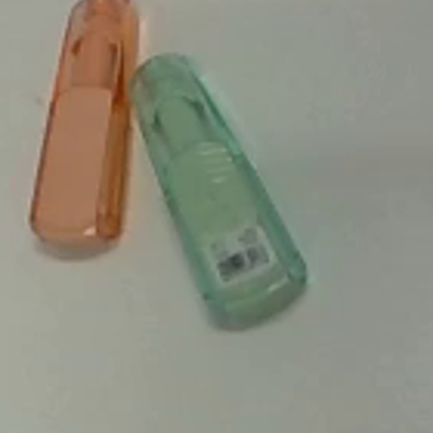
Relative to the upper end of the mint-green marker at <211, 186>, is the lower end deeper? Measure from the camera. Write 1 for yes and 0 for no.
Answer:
0
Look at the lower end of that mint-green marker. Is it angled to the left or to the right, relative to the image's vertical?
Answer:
To the right.
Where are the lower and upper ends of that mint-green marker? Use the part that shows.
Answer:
<273, 317> and <150, 59>
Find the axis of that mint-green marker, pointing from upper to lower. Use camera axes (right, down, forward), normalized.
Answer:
[0.35, 0.80, -0.49]
